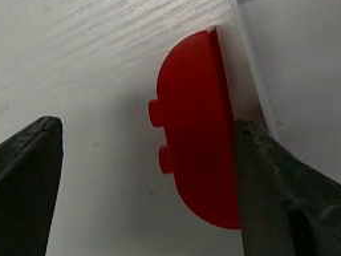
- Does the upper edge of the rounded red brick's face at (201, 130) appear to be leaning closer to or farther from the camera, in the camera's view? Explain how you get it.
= Normal (right, down, forward): x=-0.17, y=0.24, z=-0.96
Result: Closer to the camera
